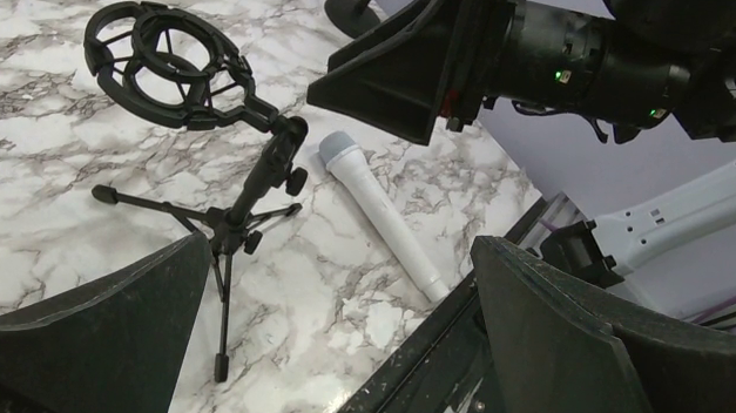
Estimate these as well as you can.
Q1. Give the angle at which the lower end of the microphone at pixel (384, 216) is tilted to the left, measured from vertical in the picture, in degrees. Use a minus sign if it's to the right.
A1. -34

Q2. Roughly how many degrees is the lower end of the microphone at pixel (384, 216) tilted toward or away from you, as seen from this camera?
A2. toward by 2°

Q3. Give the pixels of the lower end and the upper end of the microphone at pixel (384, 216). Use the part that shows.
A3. (441, 299) and (329, 134)

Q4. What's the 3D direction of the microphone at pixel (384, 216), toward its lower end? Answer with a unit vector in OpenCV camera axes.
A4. (0.56, 0.83, -0.06)

